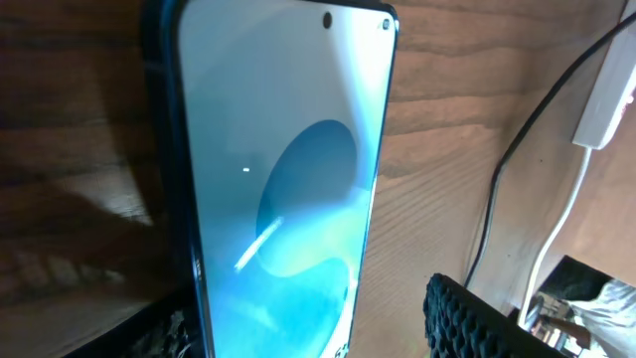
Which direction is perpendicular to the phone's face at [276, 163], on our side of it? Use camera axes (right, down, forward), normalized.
(0.68, 0.33, -0.65)
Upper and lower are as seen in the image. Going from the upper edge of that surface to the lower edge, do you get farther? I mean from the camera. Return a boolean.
true
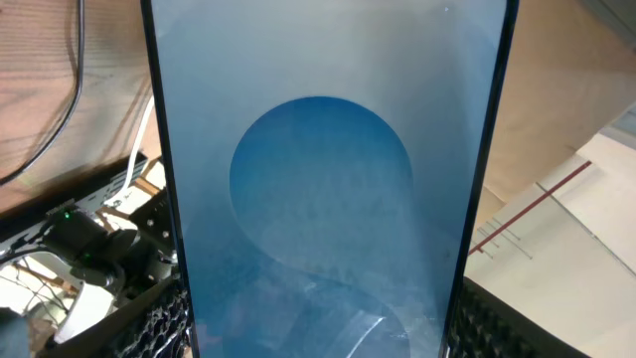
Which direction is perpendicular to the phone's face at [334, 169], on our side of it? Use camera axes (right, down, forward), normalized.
(-0.01, 0.33, -0.94)
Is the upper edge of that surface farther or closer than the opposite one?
closer
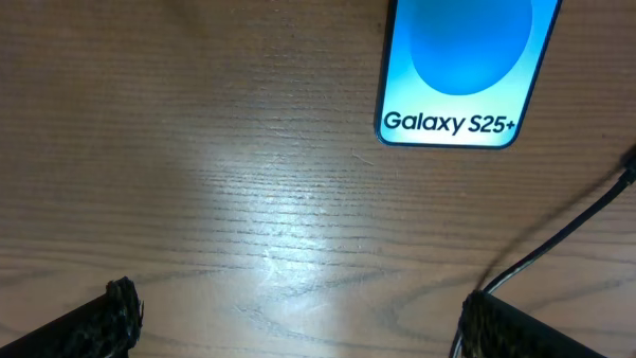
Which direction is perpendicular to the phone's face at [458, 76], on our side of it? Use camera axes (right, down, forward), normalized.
(0.05, 0.40, -0.91)
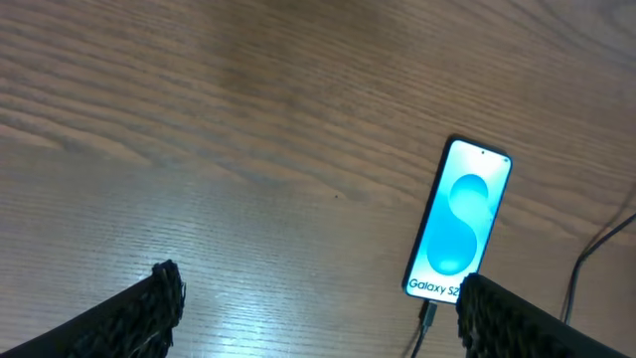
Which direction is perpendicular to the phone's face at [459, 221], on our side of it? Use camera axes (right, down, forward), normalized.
(0.20, 0.11, -0.97)
